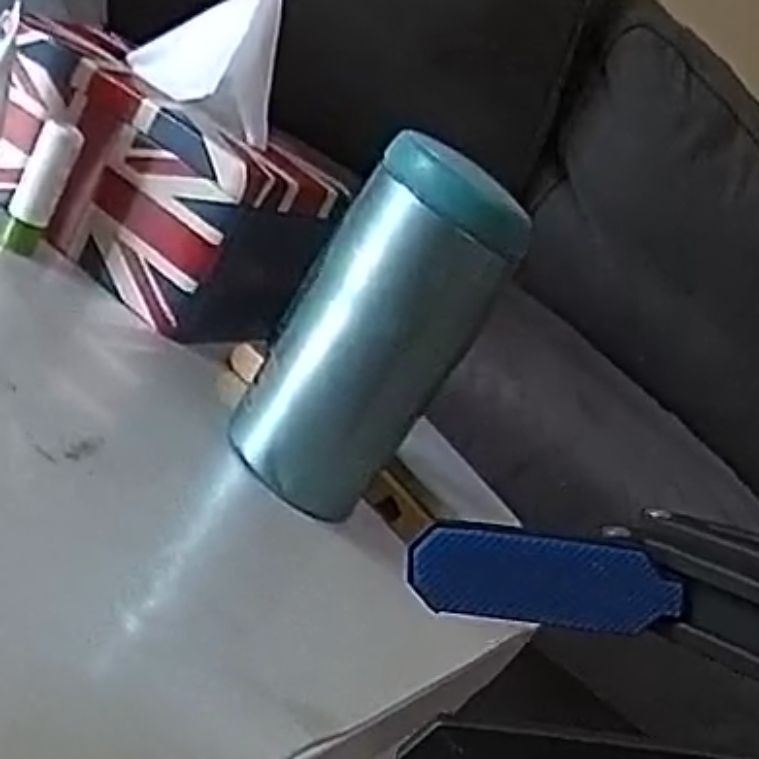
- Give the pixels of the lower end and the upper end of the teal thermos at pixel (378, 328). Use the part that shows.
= (273, 493) and (473, 162)
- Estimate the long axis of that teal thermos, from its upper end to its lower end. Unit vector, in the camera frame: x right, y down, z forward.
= (-0.55, 0.78, 0.31)
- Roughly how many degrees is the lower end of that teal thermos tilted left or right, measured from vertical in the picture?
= 31 deg left
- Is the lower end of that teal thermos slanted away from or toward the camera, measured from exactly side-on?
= away
